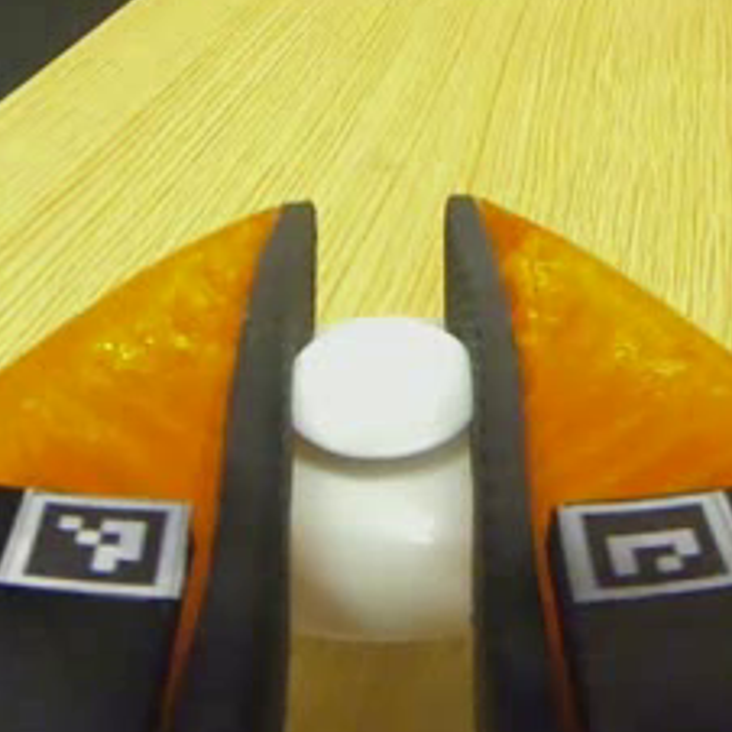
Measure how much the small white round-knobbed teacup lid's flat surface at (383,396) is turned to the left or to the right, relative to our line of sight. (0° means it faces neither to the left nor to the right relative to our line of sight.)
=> 0 deg
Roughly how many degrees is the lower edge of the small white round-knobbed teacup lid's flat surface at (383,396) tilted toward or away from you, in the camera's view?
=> 39 deg toward me
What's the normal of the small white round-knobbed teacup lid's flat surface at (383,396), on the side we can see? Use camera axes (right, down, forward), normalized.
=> [-0.01, -0.66, -0.75]
